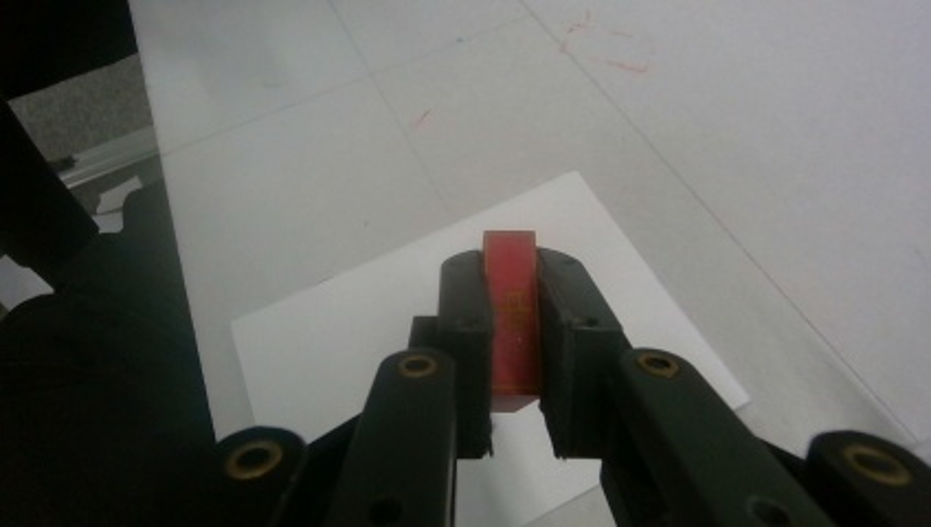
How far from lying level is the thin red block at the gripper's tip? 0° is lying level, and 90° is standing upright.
2°
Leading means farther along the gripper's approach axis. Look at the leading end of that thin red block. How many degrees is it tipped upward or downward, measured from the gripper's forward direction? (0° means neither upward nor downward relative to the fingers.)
up by 46°
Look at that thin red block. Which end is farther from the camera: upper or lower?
upper
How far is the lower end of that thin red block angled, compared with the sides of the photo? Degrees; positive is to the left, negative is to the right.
-2
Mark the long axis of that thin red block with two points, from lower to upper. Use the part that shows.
<518, 409> and <512, 230>
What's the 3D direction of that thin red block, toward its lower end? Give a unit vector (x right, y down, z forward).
x=-0.01, y=0.90, z=-0.43
